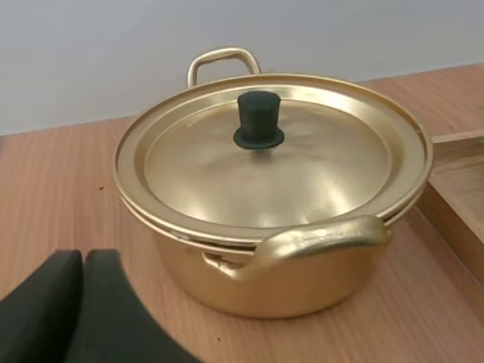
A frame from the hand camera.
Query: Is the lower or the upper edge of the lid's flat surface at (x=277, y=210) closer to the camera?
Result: The lower edge.
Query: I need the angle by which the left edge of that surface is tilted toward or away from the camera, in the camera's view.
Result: 0°.
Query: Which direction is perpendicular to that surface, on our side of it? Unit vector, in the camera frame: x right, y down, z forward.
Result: [-0.04, -0.80, -0.59]
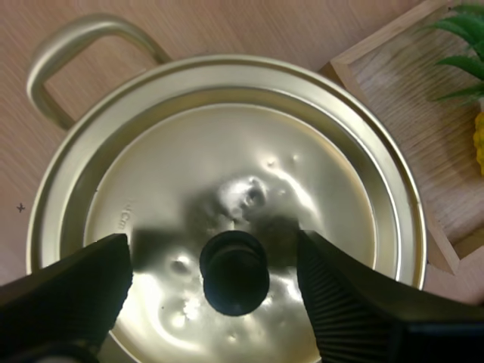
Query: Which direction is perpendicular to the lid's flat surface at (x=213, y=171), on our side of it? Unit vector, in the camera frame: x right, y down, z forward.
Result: [0.05, 0.01, -1.00]
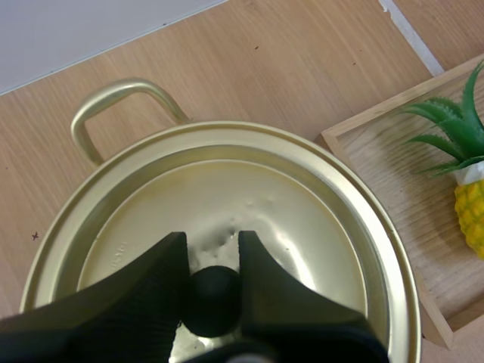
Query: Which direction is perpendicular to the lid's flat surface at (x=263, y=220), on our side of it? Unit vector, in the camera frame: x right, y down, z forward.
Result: [-0.03, -0.21, -0.98]
